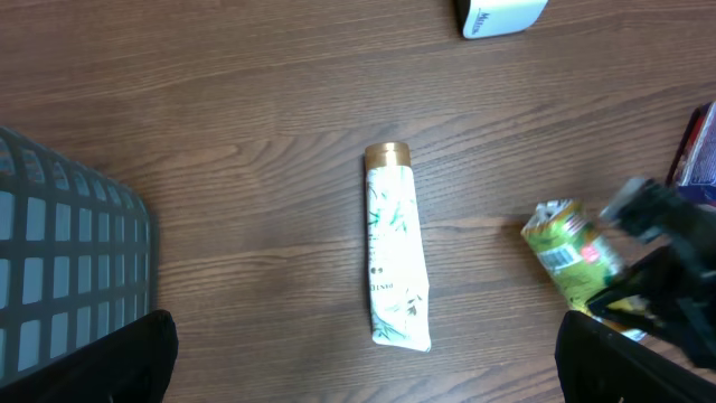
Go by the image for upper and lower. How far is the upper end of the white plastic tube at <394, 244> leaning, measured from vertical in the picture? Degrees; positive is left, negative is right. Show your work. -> Ends: upper <385, 143>; lower <403, 352>
Result: 5
